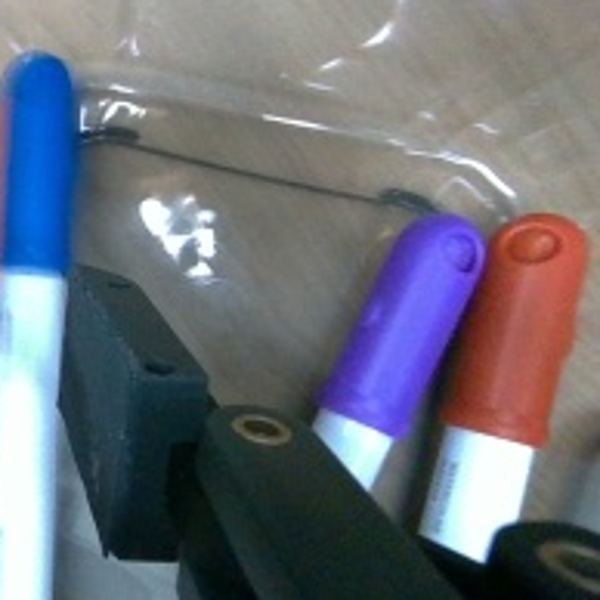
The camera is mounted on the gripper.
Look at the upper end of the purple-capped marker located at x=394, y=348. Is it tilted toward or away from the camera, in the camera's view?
away
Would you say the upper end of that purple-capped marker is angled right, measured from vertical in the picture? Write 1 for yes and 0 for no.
1
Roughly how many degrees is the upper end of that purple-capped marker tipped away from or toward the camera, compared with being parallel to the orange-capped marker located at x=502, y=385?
2° away
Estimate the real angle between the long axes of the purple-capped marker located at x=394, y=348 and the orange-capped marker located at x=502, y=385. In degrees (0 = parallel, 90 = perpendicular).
10°
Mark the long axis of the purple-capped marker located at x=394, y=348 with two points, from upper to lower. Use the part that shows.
x=455, y=215 and x=336, y=473
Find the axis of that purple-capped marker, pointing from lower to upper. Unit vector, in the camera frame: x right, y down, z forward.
[0.37, -0.92, 0.16]
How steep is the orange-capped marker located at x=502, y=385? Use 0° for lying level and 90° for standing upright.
1°
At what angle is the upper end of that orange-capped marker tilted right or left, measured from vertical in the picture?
13° right
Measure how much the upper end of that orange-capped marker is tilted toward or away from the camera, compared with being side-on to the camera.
6° away
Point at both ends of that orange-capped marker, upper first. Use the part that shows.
x=541, y=213 and x=464, y=554
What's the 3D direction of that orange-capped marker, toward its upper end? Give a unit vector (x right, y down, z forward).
[0.21, -0.97, 0.15]
